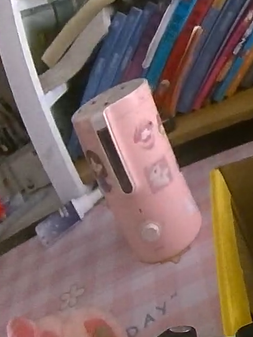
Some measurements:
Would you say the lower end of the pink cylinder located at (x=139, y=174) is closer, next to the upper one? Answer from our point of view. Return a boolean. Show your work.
Ends: lower (x=176, y=256); upper (x=109, y=89)
Axis, upper to lower (right, down, forward): [0.40, 0.85, 0.34]
Result: False

